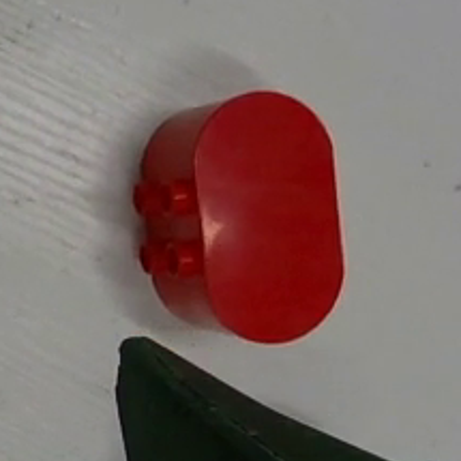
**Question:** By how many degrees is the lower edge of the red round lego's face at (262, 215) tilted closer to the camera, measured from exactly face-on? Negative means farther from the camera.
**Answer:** 0

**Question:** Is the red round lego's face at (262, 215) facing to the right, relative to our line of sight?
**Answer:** Yes.

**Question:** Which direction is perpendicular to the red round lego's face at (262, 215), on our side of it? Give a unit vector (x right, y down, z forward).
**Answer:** (0.47, 0.02, -0.88)

